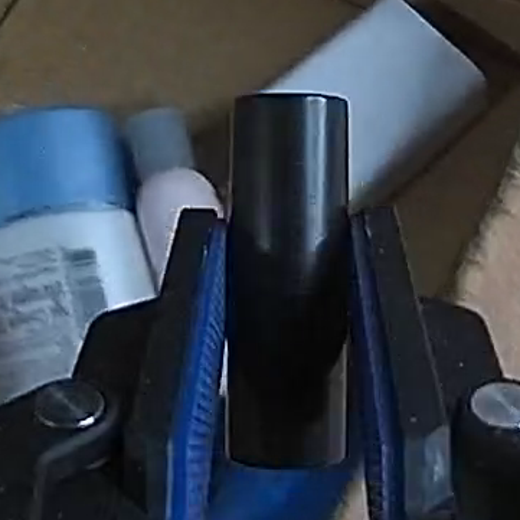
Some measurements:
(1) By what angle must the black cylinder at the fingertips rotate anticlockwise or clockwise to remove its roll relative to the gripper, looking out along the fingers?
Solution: Turn it anticlockwise by 2°
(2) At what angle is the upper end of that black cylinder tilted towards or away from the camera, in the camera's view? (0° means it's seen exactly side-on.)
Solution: Towards by 7°
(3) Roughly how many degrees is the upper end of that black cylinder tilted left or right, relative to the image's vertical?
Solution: Right by 2°
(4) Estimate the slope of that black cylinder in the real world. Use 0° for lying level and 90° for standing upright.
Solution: 19°
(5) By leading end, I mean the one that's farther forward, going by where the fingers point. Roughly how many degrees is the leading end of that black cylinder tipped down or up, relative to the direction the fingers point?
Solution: Up by 64°
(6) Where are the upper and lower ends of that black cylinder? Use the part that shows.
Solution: (294, 94) and (281, 468)
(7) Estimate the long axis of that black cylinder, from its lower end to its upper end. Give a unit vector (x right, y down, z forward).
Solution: [0.04, -0.99, -0.10]
